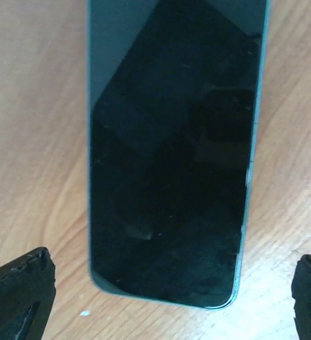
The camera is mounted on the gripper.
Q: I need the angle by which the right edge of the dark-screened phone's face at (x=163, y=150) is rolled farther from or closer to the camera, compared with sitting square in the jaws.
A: 8 degrees closer to the camera
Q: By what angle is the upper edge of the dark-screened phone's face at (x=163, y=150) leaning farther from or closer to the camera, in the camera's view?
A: 6 degrees closer to the camera
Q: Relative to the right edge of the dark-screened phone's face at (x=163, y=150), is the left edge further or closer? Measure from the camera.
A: further
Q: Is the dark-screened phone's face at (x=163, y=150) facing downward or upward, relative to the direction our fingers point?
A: upward
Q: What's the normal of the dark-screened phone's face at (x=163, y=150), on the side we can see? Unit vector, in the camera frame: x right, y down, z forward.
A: (-0.22, 0.18, -0.96)
